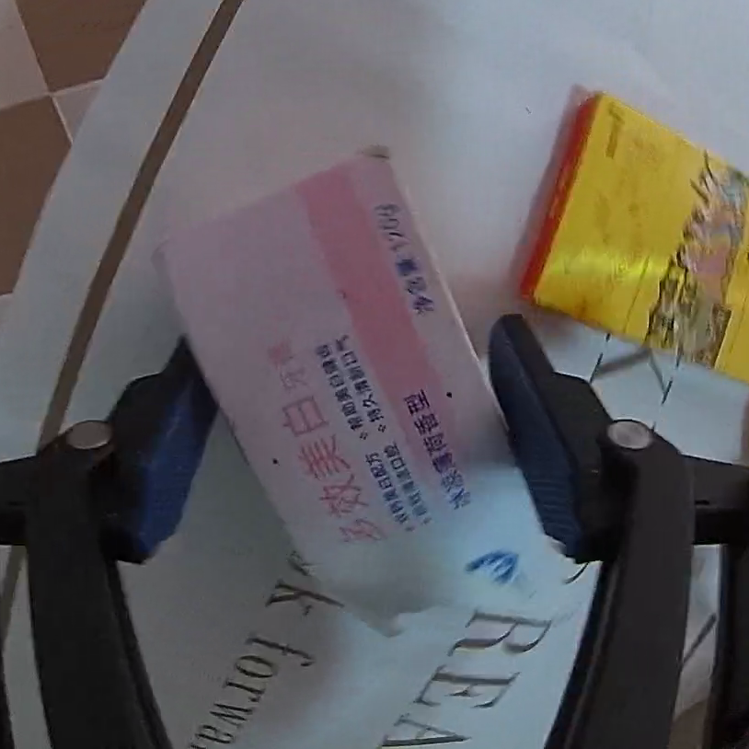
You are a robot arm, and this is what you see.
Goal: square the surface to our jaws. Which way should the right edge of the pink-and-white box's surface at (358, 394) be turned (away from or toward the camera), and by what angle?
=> 0°
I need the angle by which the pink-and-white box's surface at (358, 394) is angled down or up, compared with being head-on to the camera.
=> down by 13°
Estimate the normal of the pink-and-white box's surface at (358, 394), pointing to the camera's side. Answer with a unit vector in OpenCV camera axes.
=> [0.05, 0.18, -0.98]
